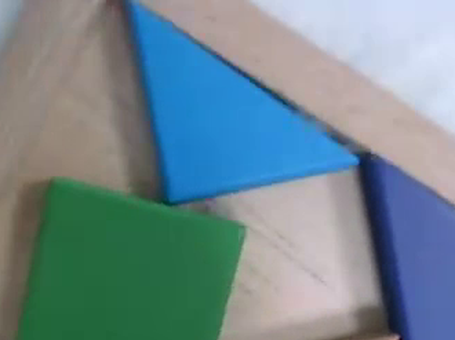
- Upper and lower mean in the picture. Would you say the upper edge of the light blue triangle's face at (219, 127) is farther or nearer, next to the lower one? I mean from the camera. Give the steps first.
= Normal (right, down, forward): x=0.08, y=-0.09, z=-0.99
Result: Farther
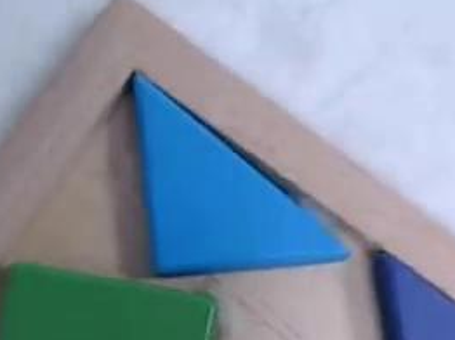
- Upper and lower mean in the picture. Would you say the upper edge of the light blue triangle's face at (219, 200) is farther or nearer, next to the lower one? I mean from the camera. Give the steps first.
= Normal (right, down, forward): x=0.06, y=-0.25, z=-0.97
Result: Farther
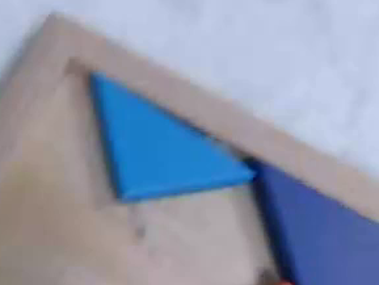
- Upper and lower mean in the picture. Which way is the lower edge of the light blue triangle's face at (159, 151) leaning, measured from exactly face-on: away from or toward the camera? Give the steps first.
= Normal (right, down, forward): x=0.17, y=-0.36, z=-0.92
Result: Toward the camera
